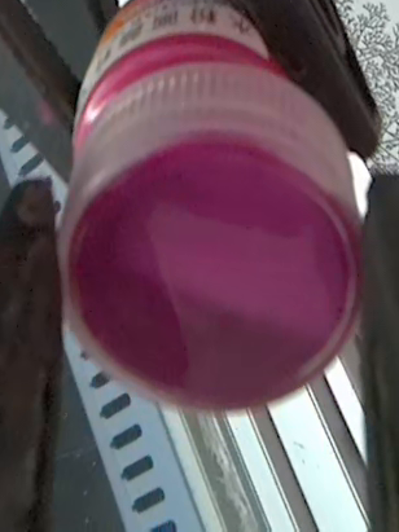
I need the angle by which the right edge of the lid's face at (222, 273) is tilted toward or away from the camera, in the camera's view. 4 degrees toward
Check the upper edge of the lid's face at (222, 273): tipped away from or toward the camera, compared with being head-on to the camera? toward
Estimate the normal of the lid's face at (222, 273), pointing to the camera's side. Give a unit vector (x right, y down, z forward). [-0.08, 0.56, -0.83]
